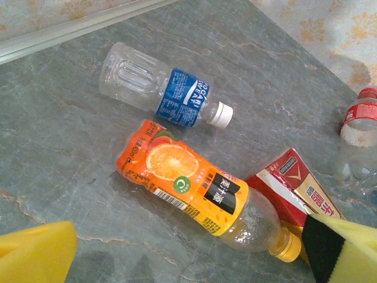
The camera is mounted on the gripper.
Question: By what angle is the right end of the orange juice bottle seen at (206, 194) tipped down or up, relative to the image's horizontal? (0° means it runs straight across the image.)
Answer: Down by 35 degrees.

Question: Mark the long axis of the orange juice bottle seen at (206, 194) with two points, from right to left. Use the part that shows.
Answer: (297, 257) and (128, 139)

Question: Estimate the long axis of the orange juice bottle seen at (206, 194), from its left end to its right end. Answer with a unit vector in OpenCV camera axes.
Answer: [0.81, 0.58, 0.06]

